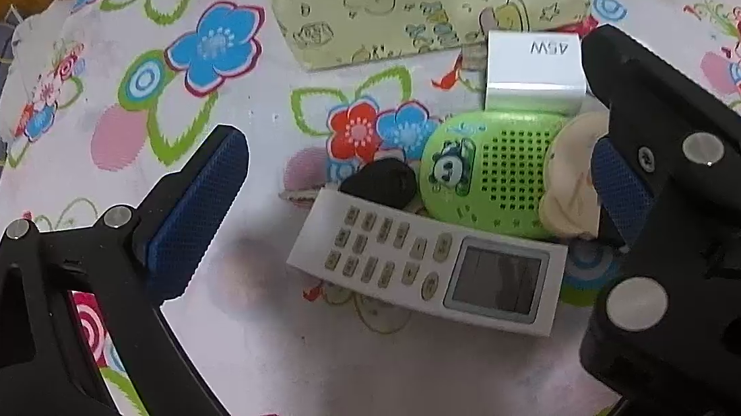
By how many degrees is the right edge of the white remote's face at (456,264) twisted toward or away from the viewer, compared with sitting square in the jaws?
Toward the viewer by 4 deg.

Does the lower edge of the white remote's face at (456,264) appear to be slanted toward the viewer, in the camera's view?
Yes.

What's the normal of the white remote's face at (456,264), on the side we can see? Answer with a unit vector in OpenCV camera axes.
(-0.15, -0.34, -0.93)

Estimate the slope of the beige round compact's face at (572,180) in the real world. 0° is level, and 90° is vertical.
7 deg.

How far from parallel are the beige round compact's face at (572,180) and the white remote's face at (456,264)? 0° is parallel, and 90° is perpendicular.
7 deg.

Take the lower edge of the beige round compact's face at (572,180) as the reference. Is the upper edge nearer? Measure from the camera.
No.

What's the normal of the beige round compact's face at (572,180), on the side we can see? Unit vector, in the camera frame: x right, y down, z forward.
(-0.05, -0.29, -0.96)

